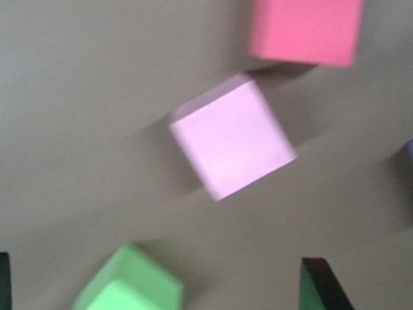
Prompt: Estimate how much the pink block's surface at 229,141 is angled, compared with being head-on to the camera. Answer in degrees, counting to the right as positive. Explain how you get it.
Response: Normal (right, down, forward): (0.04, 0.31, -0.95)
Result: 5

